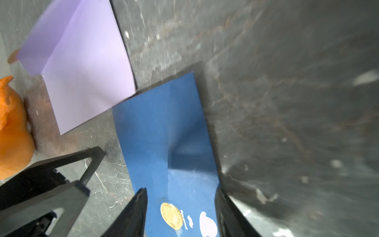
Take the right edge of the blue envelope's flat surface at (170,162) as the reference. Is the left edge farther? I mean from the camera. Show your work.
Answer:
Normal (right, down, forward): x=-0.47, y=0.19, z=-0.86
Result: yep
